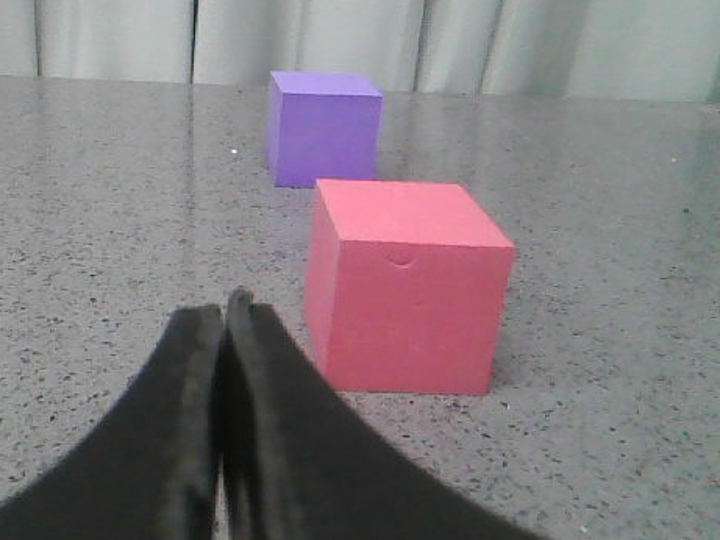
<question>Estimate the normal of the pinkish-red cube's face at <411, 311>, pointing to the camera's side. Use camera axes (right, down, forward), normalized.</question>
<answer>x=0.14, y=0.47, z=-0.87</answer>
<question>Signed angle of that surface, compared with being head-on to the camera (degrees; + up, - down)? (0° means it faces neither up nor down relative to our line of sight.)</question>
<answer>-31</answer>
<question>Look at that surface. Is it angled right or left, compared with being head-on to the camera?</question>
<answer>right</answer>
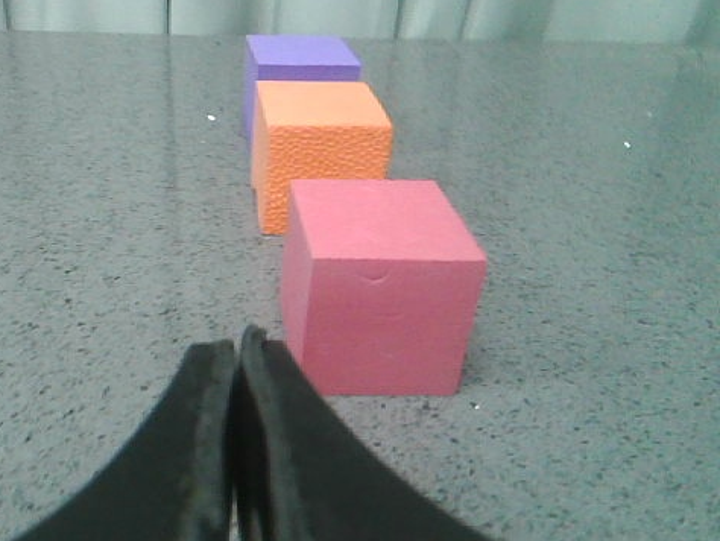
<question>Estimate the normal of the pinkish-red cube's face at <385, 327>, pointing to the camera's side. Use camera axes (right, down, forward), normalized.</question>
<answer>x=0.16, y=0.56, z=-0.81</answer>
